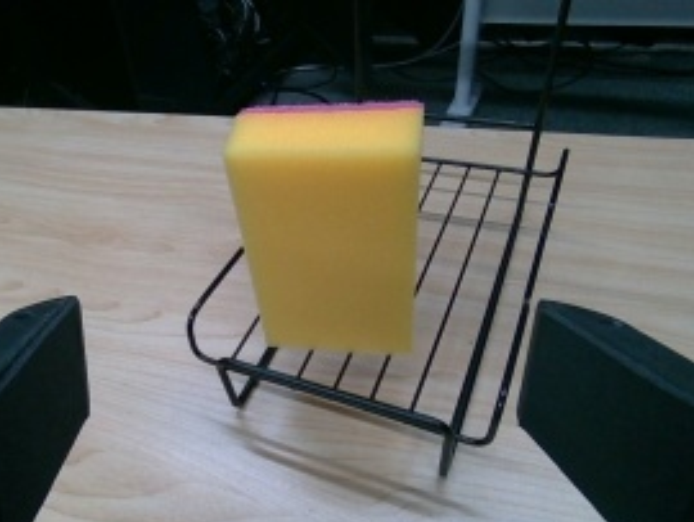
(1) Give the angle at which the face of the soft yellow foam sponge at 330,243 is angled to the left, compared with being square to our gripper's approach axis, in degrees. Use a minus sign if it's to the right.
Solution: 14
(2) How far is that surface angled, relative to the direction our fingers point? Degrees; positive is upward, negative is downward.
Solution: -29
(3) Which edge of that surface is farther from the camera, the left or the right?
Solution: The left edge.
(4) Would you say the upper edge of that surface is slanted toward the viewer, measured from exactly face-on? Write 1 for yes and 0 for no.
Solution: 1
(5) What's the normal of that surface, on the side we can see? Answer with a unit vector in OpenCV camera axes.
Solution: (-0.10, 0.65, -0.75)
